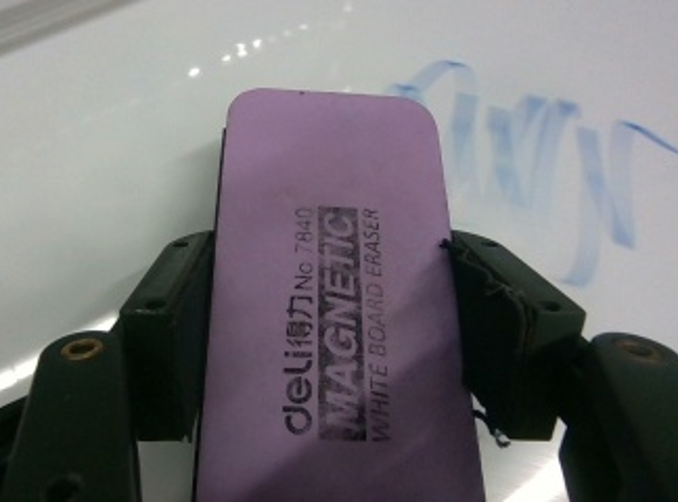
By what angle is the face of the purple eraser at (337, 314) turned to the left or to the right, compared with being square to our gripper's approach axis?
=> 4 deg right
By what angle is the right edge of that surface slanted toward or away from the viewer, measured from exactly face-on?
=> 10 deg away
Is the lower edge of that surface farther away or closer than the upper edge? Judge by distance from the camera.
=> closer
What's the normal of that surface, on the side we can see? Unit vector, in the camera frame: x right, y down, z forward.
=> x=0.16, y=-0.37, z=-0.91
